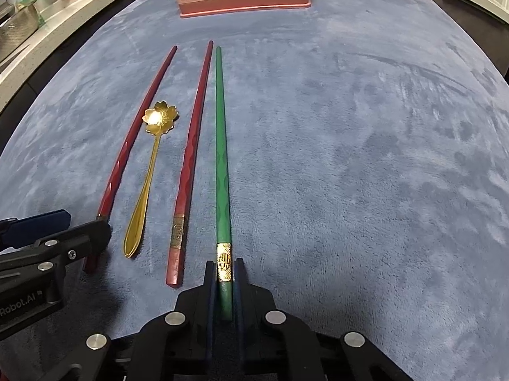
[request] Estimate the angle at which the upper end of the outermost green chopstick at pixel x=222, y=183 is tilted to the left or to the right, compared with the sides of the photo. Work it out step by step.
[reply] Ends: upper x=218, y=46; lower x=226, y=321
Result: 2 degrees to the left.
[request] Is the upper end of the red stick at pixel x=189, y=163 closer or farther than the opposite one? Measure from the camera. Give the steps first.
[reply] Ends: upper x=211, y=40; lower x=174, y=287
Axis, lower to upper (right, down, forward): x=-0.01, y=-0.86, z=0.51
Result: Farther.
